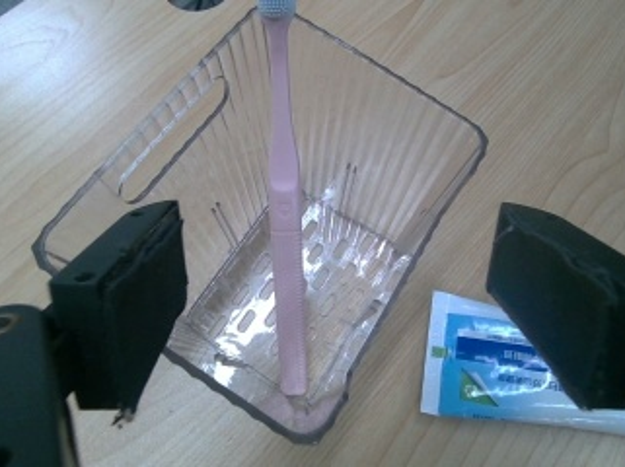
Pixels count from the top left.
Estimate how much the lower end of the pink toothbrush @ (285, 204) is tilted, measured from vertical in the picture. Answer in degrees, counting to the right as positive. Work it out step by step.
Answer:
Ends: lower (296, 396); upper (274, 0)
Result: 3
